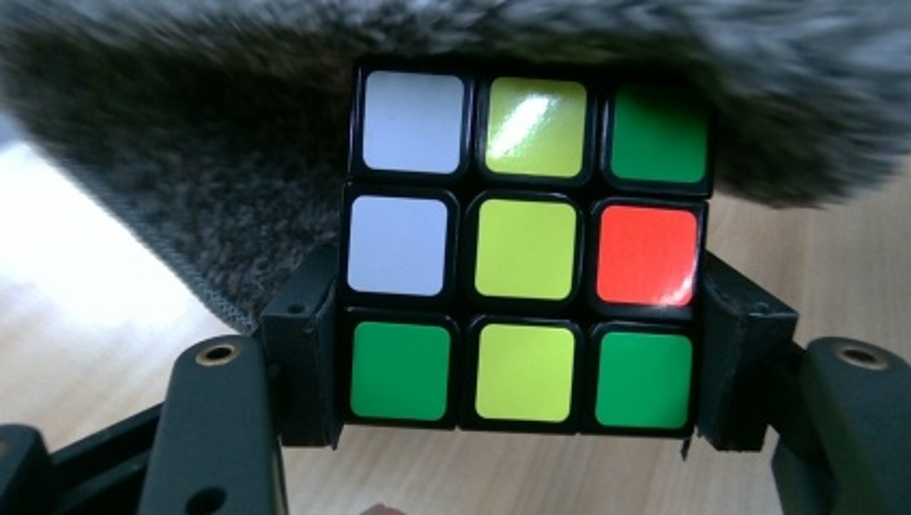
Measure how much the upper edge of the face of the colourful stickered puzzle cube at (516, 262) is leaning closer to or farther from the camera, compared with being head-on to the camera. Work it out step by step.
Normal (right, down, forward): (-0.03, 0.05, -1.00)
Result: Closer to the camera by 3 degrees
